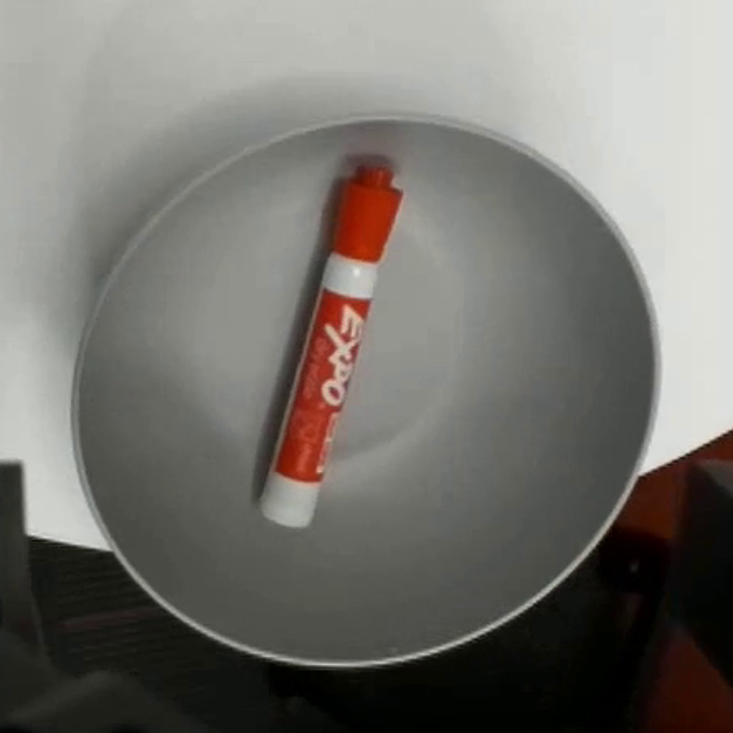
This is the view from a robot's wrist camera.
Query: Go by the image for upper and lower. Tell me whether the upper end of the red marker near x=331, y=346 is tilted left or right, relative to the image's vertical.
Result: right
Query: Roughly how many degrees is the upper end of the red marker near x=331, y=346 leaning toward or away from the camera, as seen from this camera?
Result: 10 deg toward the camera
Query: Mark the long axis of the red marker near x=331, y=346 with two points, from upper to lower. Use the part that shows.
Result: x=382, y=165 and x=282, y=525
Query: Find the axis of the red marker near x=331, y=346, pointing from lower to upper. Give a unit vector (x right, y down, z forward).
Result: (0.26, -0.95, -0.18)
